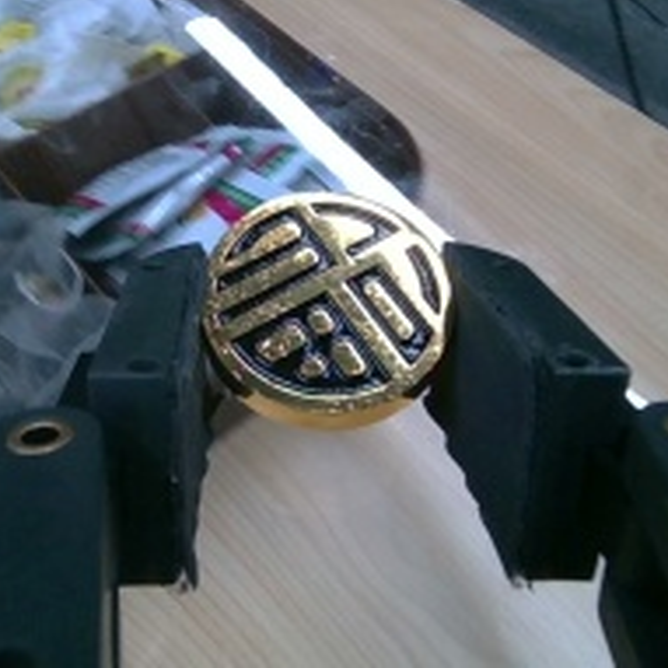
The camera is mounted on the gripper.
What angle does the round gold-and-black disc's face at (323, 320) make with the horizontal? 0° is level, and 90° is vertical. 7 deg
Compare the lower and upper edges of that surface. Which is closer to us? lower
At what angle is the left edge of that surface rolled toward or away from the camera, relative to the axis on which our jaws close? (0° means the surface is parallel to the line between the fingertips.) away by 6 deg
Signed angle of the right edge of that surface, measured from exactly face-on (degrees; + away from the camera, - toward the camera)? -1
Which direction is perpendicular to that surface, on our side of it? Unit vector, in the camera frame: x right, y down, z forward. [0.00, -0.44, -0.90]
